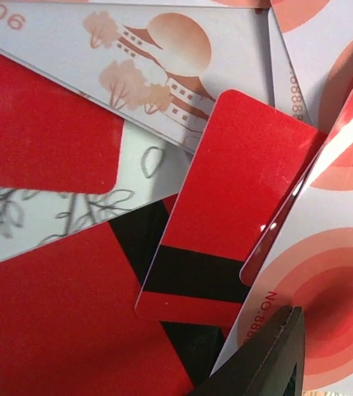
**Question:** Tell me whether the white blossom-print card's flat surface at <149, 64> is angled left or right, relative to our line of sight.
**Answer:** Right

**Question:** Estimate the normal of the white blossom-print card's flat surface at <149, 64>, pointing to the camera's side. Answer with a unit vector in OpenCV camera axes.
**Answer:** (0.25, 0.10, -0.96)

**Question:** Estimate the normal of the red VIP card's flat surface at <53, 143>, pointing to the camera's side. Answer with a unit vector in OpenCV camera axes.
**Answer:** (0.23, 0.10, -0.97)

